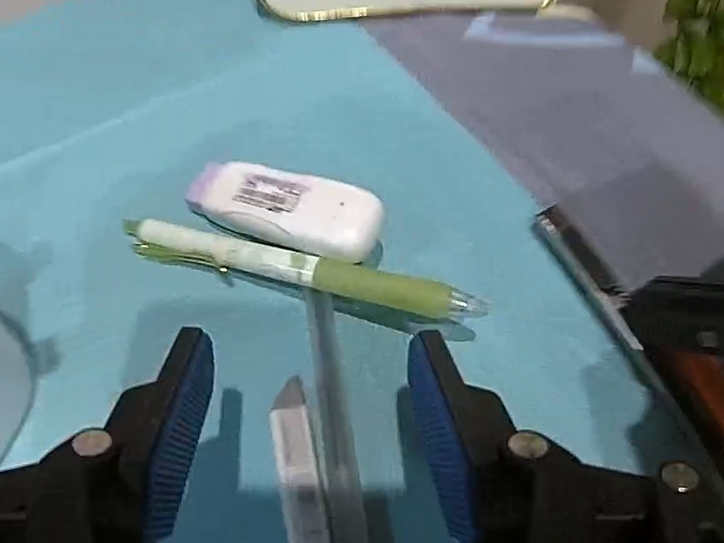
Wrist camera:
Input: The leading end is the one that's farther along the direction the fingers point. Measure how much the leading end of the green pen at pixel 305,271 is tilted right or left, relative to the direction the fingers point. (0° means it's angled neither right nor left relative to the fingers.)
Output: left by 64°
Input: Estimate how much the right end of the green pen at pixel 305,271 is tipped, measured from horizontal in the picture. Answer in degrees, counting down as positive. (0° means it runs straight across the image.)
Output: 12
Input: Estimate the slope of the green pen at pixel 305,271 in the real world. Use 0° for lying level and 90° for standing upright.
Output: 9°
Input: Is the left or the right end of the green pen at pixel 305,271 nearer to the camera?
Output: right
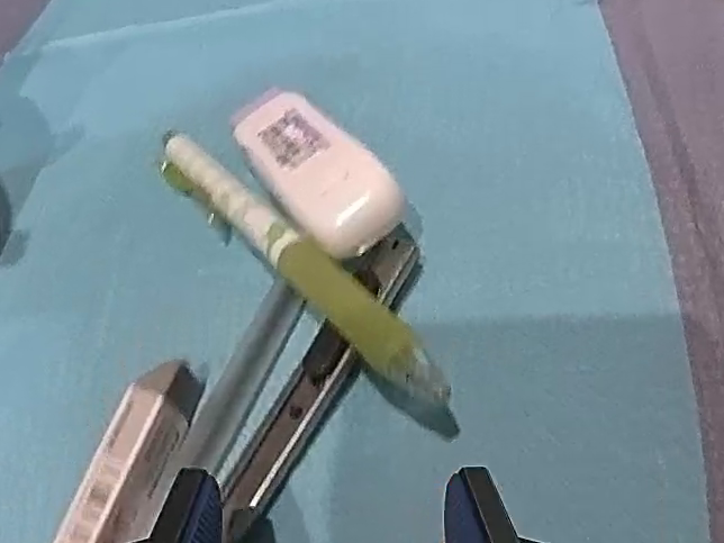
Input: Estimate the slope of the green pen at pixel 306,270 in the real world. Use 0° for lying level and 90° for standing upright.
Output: 6°
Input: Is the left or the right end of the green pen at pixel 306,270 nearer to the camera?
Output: right
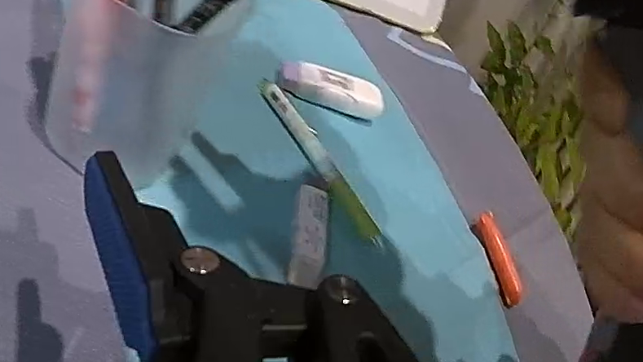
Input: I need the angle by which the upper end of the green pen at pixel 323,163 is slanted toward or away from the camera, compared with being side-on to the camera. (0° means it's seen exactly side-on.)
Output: away by 16°
